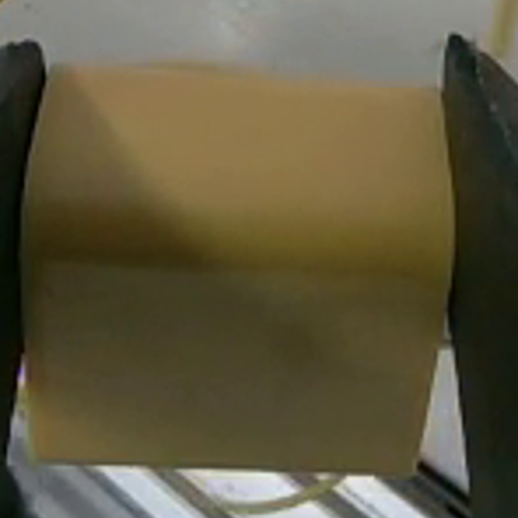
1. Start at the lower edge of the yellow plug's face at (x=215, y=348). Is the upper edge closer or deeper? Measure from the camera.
Closer.
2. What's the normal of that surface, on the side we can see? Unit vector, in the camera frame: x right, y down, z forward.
[0.00, 0.69, -0.73]
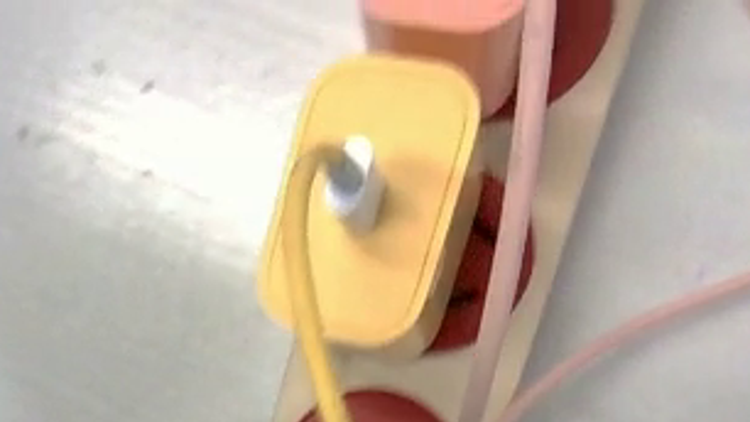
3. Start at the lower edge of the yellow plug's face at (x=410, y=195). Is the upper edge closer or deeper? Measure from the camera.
Deeper.
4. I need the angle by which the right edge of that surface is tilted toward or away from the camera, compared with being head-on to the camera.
7 degrees toward the camera.
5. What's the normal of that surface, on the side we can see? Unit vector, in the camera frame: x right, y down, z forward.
[-0.15, -0.21, -0.97]
